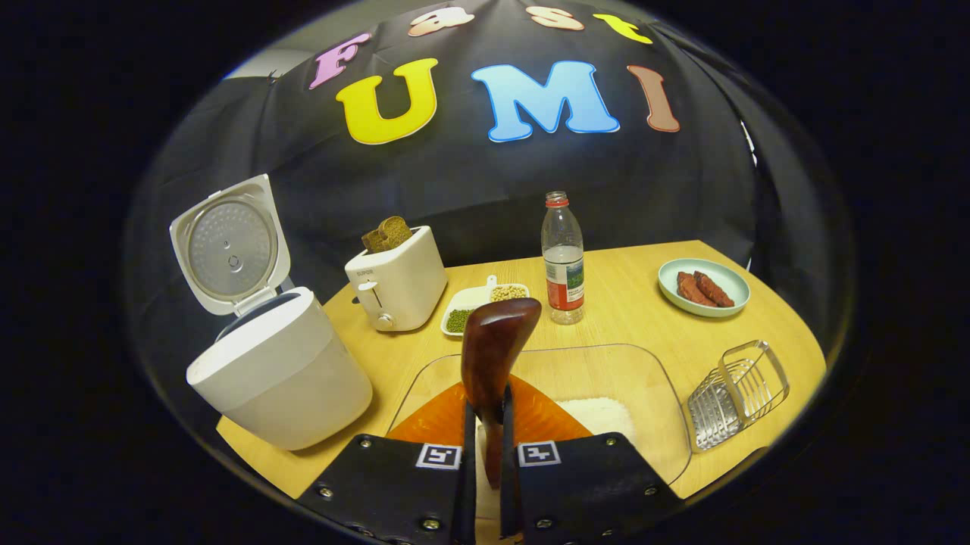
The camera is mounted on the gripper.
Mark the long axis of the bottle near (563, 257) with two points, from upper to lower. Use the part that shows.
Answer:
(555, 191) and (567, 323)
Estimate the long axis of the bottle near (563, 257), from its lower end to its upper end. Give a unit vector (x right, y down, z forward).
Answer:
x=-0.16, y=-0.95, z=-0.28
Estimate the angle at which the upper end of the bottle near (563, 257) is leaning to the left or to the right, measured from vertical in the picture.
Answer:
Left by 5°
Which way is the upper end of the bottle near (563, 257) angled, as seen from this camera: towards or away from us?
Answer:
Towards
